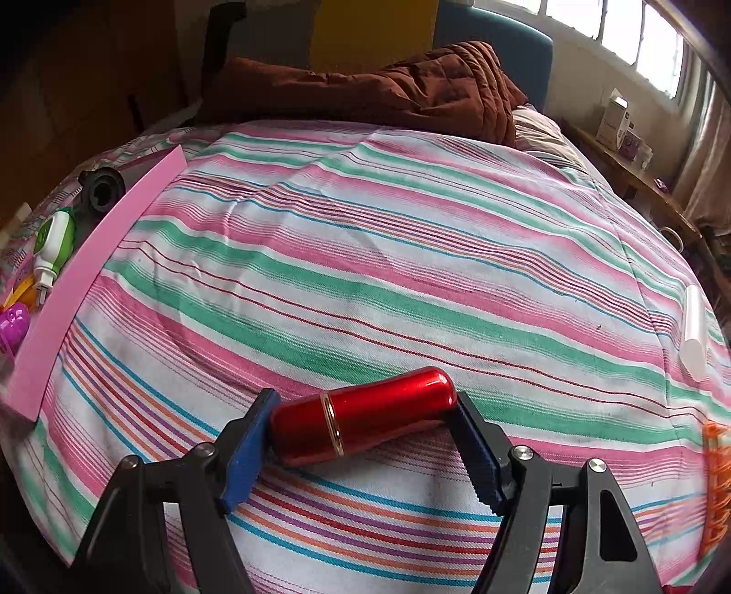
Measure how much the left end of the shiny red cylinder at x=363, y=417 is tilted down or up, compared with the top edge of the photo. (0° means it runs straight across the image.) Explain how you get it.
Ends: left x=270, y=440; right x=453, y=386
Result: 17° down

